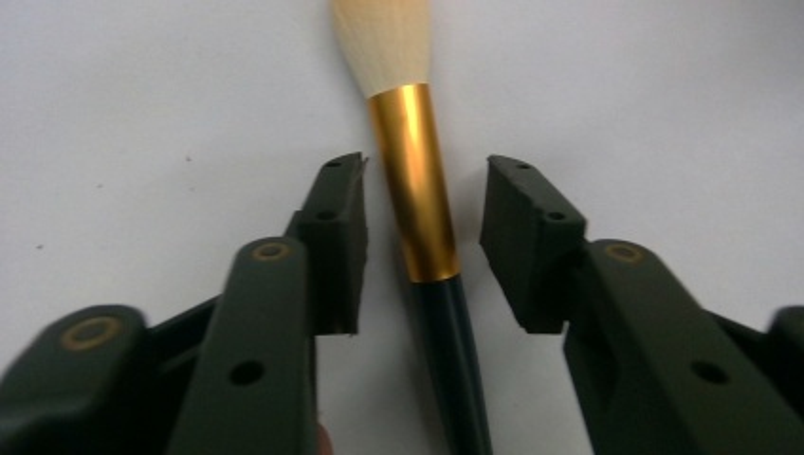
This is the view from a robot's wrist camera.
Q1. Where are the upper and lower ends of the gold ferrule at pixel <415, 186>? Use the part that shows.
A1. <394, 88> and <436, 280>

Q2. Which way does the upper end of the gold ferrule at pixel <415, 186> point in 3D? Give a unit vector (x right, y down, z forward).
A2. (-0.21, -0.98, -0.01)

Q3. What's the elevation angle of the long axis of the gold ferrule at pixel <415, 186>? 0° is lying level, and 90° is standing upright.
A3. 4 degrees

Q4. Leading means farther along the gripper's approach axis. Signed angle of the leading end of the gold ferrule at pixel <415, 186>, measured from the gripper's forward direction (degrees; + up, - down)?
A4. 73

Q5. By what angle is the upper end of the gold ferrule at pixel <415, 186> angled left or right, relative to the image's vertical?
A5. left by 12 degrees

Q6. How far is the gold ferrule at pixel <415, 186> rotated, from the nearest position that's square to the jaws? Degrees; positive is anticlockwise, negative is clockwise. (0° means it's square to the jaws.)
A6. 13

